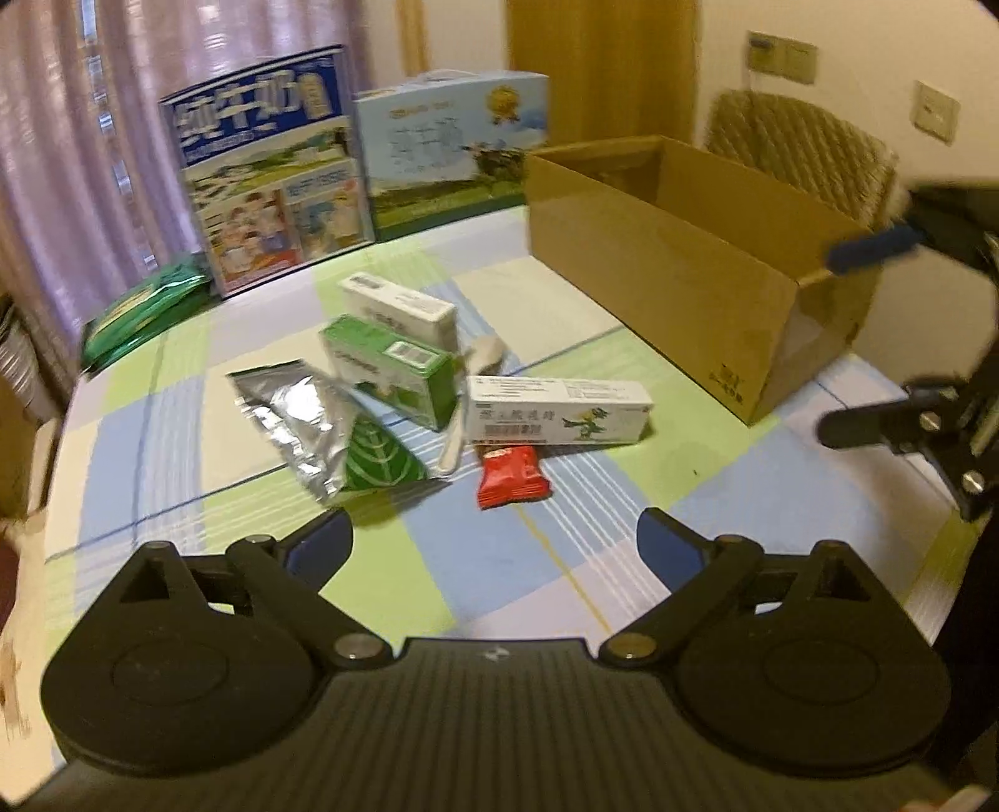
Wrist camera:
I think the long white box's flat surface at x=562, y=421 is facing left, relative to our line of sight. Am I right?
no
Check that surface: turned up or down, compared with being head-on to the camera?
down
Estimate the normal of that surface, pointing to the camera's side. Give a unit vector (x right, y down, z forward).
[0.18, 0.64, -0.75]
